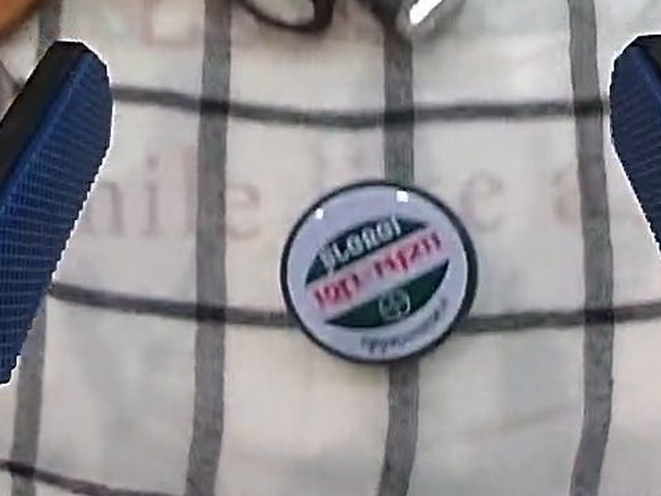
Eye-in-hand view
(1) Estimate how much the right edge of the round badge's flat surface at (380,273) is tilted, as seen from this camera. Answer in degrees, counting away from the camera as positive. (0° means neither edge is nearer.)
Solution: -2
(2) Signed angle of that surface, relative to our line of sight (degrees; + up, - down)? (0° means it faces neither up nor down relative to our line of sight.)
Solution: -2
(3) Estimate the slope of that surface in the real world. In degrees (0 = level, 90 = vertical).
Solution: 0 degrees.
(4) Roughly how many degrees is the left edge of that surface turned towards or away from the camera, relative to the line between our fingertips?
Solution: Away by 4 degrees.
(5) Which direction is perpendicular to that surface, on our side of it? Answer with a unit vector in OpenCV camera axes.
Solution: [-0.09, 0.00, -1.00]
